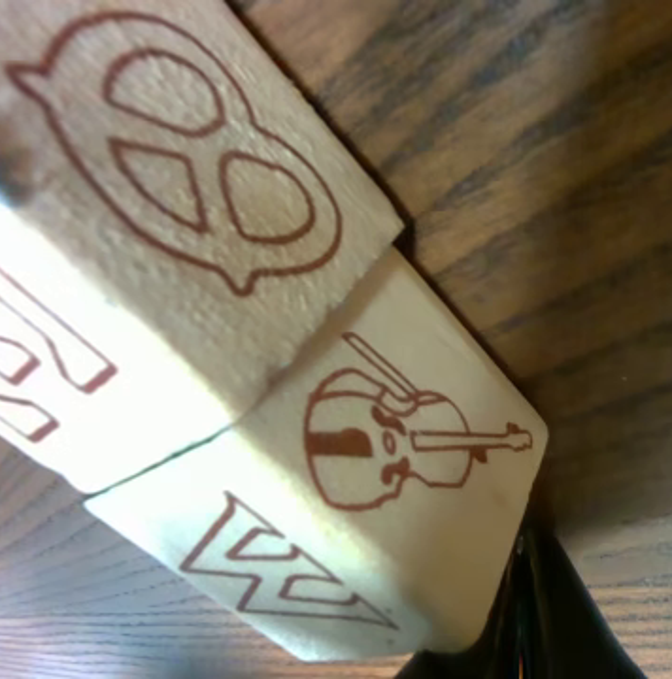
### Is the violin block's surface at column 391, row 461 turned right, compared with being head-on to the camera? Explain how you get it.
Normal (right, down, forward): (0.54, -0.29, -0.79)
Result: yes

